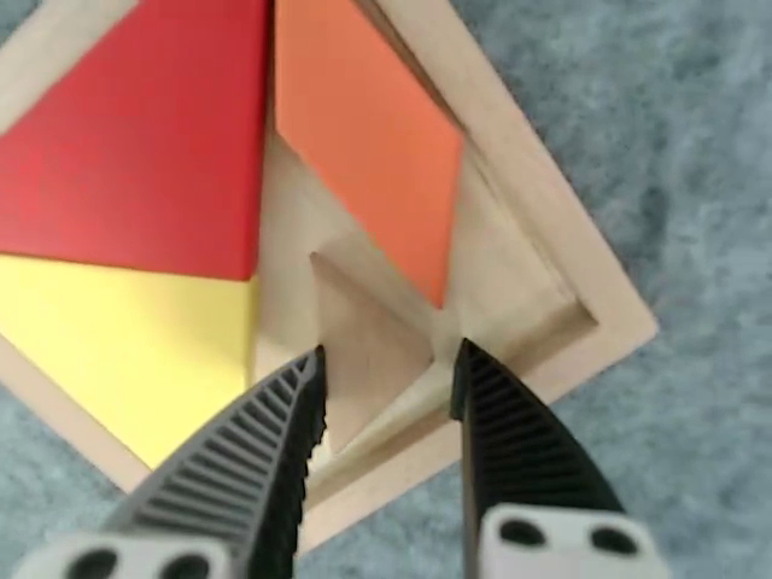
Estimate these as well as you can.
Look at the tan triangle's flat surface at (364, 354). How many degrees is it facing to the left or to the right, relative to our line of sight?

0 deg

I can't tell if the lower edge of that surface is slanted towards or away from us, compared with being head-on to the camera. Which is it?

away from us

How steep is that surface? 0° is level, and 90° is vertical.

6 deg

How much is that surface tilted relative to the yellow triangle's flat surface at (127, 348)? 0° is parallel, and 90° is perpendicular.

6 deg

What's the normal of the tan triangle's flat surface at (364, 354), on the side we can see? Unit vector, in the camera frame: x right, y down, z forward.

x=0.04, y=0.26, z=-0.96

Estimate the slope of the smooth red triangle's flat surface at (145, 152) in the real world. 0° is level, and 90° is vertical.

1 deg

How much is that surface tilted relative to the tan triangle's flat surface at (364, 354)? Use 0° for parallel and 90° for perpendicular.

5 deg

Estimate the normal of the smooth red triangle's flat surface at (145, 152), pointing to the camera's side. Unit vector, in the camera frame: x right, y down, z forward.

x=-0.02, y=0.33, z=-0.94

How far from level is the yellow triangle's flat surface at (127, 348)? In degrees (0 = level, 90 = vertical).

0 deg

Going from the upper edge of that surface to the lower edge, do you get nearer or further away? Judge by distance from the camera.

further away

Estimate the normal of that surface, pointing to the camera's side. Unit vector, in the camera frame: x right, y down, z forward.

x=-0.01, y=0.36, z=-0.93

